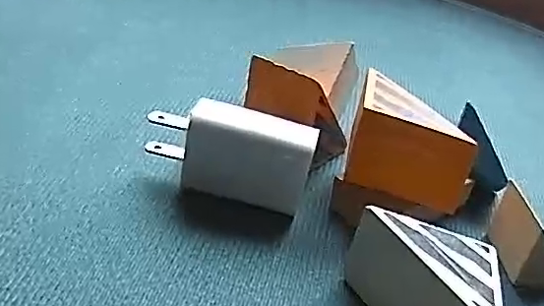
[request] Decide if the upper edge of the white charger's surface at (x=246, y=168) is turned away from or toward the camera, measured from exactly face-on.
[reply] Toward
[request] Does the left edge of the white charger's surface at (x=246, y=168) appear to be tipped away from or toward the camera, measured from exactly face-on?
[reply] Away
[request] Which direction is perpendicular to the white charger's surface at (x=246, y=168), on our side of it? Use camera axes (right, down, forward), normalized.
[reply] (-0.13, 0.40, -0.91)
